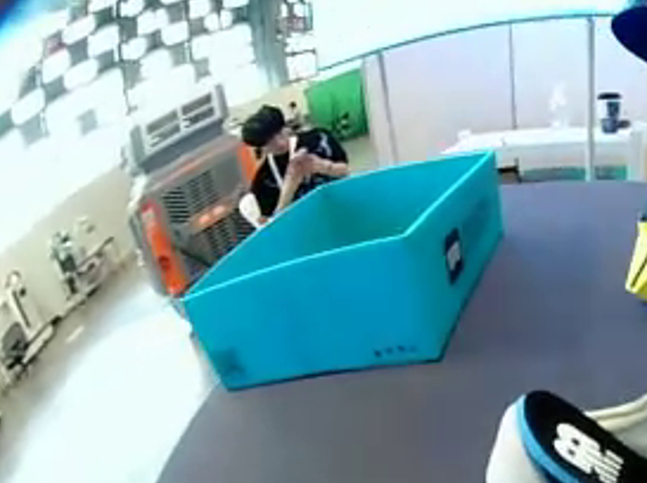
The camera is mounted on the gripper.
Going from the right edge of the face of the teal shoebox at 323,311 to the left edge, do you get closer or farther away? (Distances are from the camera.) farther away
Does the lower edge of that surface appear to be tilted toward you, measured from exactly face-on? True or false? false
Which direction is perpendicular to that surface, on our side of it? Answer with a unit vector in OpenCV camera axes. (-0.42, 0.41, -0.81)
